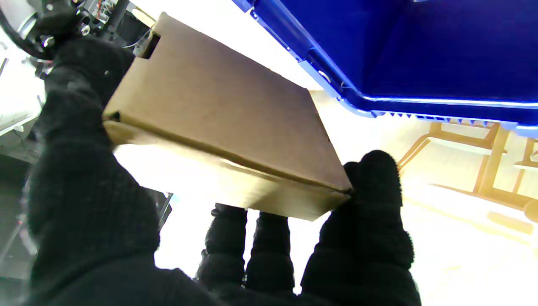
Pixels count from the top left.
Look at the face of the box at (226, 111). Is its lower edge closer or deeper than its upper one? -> closer
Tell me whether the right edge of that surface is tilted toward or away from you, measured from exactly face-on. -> away from me
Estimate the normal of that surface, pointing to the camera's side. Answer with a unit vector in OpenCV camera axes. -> x=0.47, y=-0.63, z=-0.62
